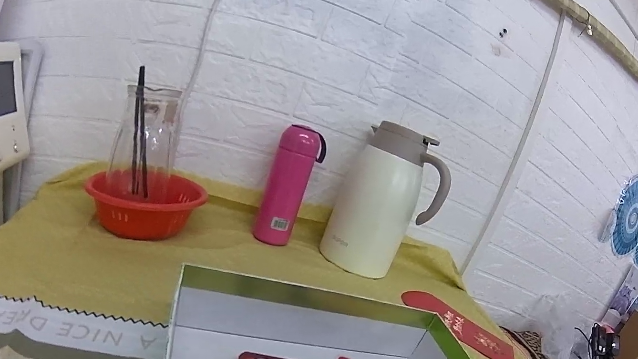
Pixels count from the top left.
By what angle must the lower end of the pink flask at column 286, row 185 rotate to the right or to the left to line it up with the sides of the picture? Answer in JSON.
{"turn": "right", "degrees": 18}
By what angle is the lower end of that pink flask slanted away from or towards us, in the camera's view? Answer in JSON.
{"direction": "away", "degrees": 7}
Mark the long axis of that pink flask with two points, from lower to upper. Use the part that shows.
column 267, row 243 and column 306, row 127
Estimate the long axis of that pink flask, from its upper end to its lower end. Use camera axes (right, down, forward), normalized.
x=-0.33, y=0.94, z=0.08
